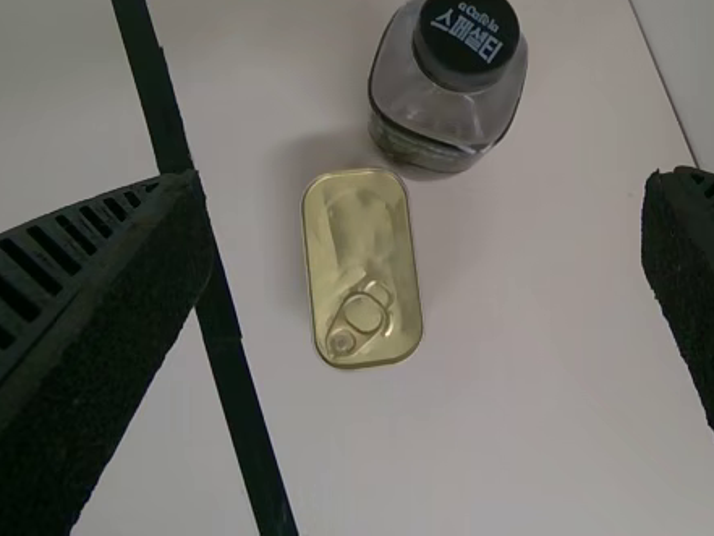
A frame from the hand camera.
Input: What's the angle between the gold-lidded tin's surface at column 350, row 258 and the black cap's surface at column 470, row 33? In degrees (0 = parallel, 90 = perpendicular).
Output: 2°
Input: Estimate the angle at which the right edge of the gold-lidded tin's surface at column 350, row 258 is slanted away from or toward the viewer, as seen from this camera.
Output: 1° toward
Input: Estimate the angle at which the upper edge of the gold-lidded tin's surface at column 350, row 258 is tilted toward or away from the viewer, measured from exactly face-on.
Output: 1° away
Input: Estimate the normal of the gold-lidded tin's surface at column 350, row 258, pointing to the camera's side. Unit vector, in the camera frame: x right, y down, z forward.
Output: (-0.02, 0.00, -1.00)
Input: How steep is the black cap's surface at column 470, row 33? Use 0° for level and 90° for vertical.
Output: 1°
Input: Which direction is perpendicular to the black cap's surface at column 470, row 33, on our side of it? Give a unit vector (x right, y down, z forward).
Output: (0.00, -0.03, -1.00)
